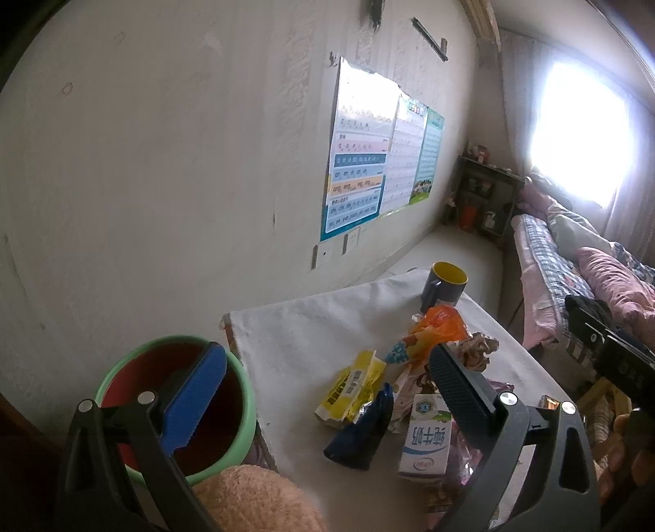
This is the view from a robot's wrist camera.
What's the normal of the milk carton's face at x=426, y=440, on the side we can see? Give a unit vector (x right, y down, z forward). x=-0.26, y=-0.89, z=-0.37
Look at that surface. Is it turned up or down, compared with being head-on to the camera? up
